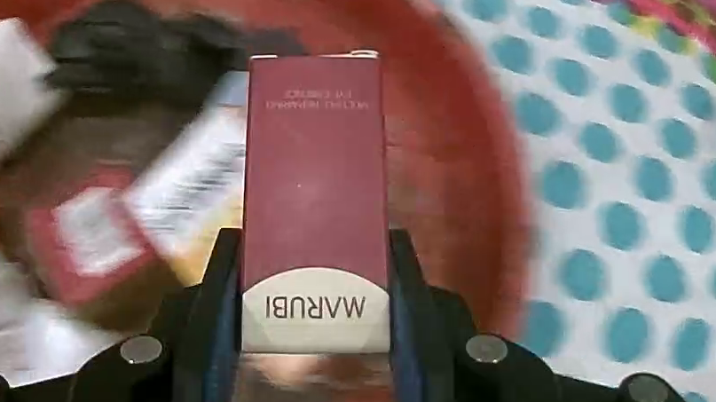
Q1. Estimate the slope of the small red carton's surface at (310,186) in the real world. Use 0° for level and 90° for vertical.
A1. 11°.

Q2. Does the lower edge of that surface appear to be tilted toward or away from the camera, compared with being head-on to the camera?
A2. Toward.

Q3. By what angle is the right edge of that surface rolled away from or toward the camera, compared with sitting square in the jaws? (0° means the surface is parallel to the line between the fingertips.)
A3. Toward by 2°.

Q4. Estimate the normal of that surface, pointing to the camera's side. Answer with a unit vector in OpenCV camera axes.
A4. x=0.05, y=-0.21, z=-0.98

